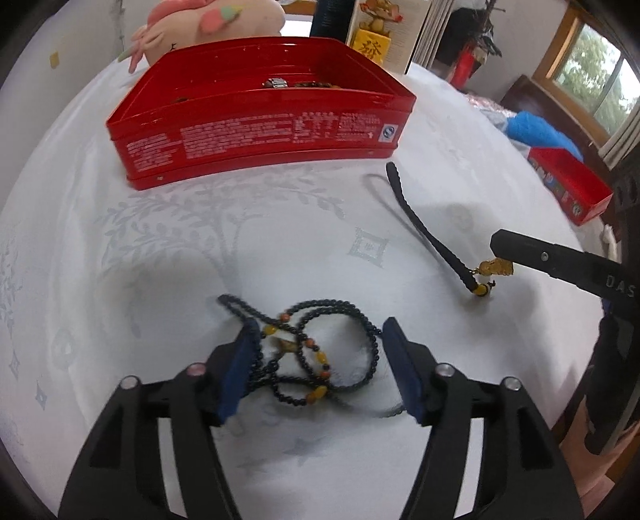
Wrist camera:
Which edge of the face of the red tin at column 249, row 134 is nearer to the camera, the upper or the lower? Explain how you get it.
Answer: Normal (right, down, forward): (0.28, 0.85, -0.44)
Result: upper
